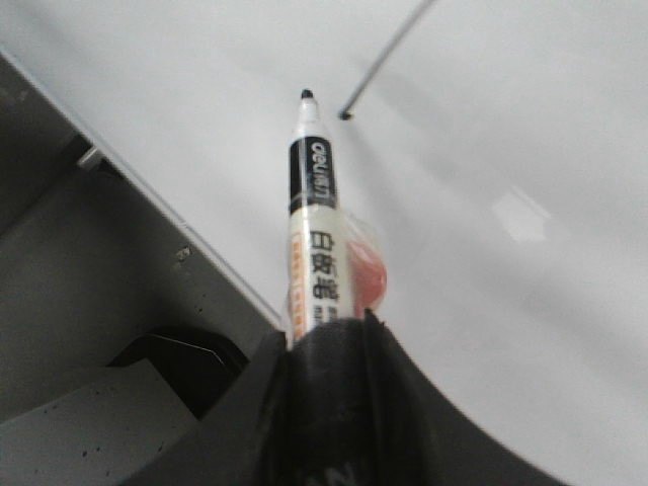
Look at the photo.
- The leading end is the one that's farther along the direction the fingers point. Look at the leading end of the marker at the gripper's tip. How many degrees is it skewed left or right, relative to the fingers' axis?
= 3° left.
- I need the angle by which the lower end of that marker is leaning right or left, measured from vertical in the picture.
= 4° right.
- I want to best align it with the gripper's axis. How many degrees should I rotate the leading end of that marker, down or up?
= Turn it 29° down.
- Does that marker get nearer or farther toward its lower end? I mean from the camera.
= Nearer.
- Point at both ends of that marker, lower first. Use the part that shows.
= (x=322, y=339) and (x=306, y=89)
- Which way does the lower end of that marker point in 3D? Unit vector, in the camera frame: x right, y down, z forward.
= (0.06, 0.77, -0.63)
